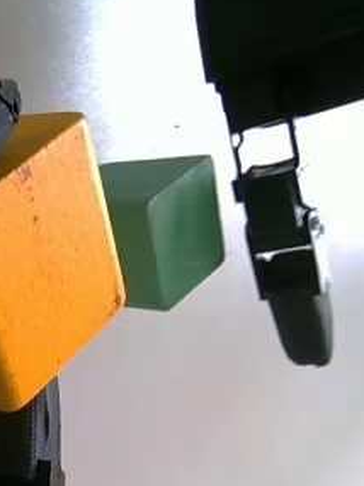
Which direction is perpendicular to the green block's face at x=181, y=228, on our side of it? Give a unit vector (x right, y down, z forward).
[0.82, 0.05, -0.57]
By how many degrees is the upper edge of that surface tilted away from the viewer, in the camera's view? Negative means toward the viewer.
-4
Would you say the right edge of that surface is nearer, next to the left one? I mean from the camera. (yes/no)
no
